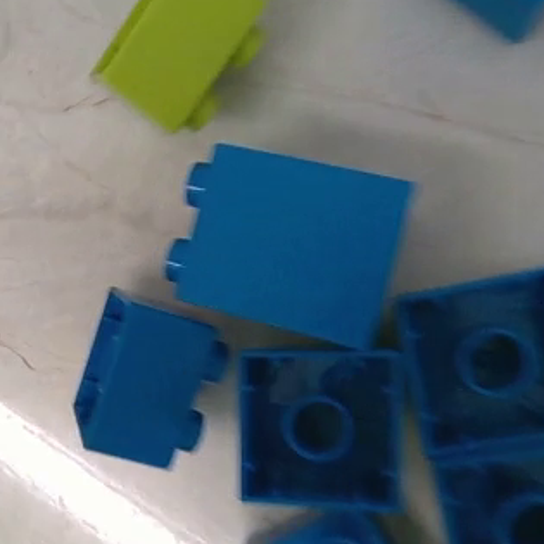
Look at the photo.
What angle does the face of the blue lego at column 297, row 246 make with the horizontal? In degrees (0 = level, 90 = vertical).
2°

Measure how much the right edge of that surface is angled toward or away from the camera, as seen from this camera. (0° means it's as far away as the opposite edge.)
toward by 5°

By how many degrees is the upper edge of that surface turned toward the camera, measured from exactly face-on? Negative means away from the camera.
-8

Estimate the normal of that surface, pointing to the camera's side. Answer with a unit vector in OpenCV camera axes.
x=-0.12, y=-0.10, z=-0.99

